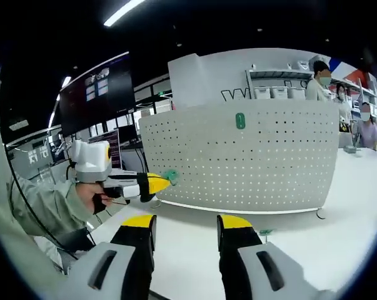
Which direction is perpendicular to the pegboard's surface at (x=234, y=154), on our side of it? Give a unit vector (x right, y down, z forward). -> (-0.41, 0.27, -0.87)
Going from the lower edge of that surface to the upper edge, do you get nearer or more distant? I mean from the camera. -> nearer
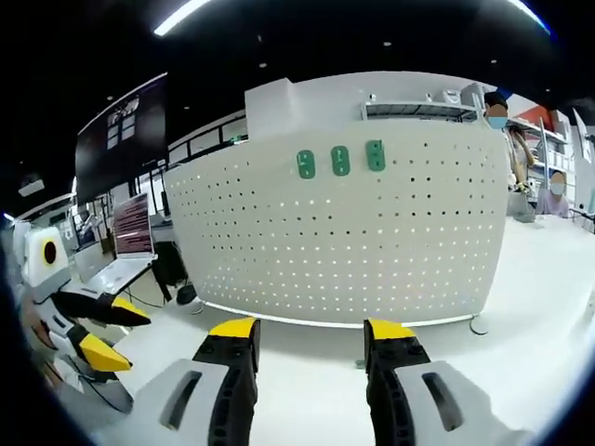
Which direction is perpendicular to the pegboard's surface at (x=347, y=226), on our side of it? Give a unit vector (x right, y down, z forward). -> (-0.32, 0.28, -0.91)
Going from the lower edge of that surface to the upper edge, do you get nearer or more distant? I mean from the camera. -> nearer
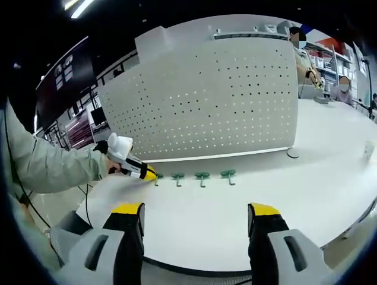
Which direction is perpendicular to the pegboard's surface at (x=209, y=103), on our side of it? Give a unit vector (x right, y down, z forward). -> (-0.21, 0.50, -0.84)
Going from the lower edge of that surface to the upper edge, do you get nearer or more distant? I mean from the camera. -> nearer
